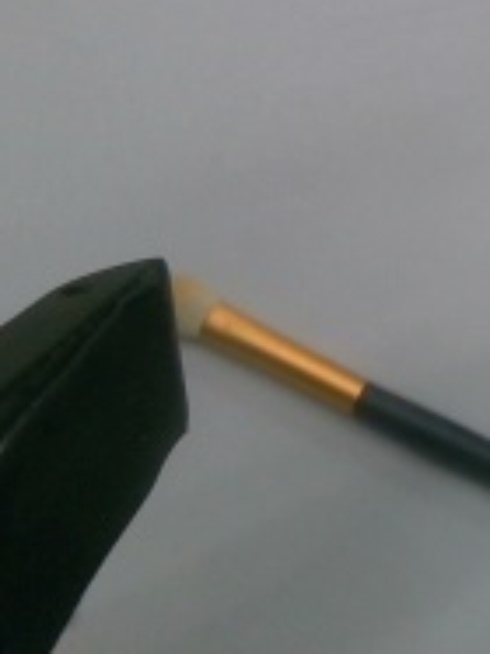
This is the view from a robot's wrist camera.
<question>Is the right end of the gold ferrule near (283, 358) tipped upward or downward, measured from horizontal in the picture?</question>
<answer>Downward</answer>
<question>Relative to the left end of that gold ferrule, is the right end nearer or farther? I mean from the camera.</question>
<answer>Nearer</answer>
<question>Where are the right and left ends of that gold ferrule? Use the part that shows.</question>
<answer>(358, 398) and (206, 318)</answer>
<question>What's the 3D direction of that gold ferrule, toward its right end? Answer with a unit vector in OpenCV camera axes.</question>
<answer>(0.82, 0.45, -0.36)</answer>
